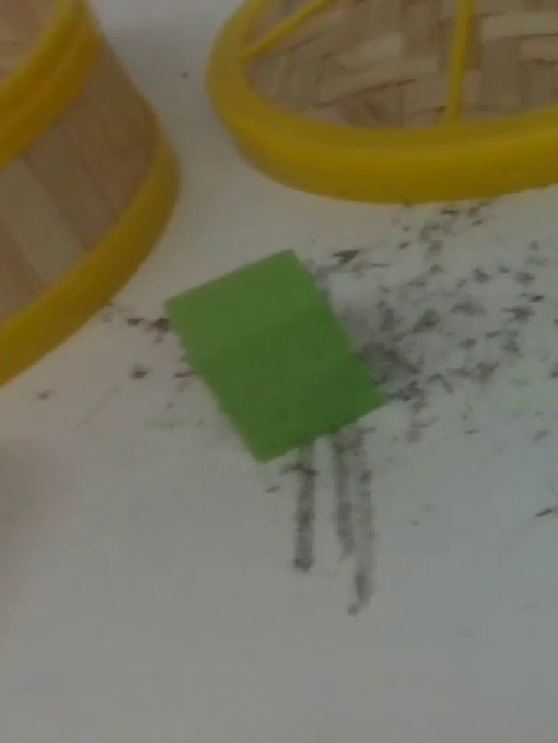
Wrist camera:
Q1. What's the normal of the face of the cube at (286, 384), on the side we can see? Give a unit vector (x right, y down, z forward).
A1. (0.16, 0.48, -0.86)

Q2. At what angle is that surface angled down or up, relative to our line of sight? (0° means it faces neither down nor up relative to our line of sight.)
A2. 30° down.

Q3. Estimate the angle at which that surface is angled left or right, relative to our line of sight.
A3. 11° right.

